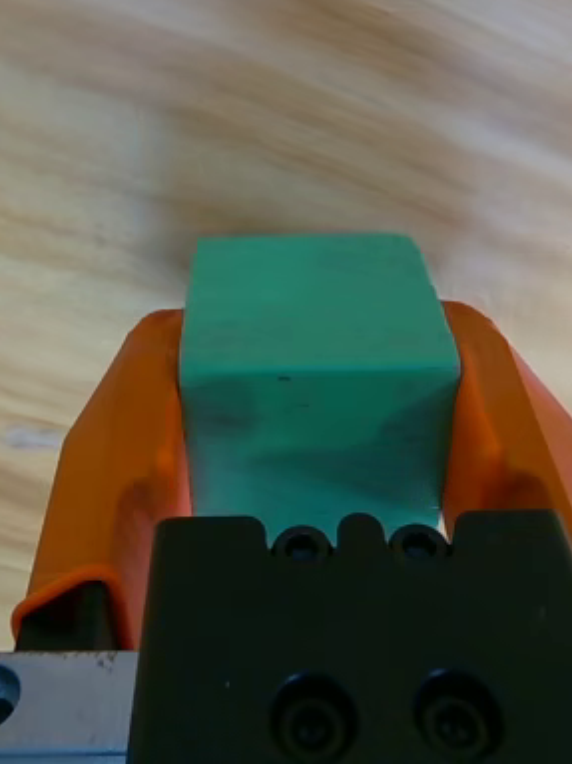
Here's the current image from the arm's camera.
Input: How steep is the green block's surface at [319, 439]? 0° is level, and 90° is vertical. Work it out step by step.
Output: Normal (right, down, forward): (0.04, 0.63, -0.77)
Up: (0.00, 0.62, -0.79)
Result: 2 degrees.
